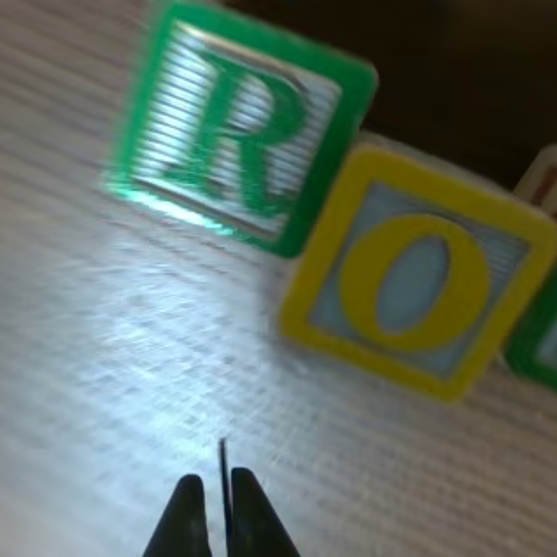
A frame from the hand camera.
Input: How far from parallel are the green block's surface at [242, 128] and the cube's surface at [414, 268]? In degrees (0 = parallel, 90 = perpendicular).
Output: 2°.
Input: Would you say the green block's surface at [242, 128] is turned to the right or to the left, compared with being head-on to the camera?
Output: To the left.
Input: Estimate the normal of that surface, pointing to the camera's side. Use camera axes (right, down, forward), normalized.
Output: [-0.08, 0.32, -0.94]
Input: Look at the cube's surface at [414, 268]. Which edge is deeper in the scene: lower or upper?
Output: The lower edge.
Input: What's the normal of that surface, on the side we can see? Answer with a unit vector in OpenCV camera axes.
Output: [-0.11, 0.33, -0.94]
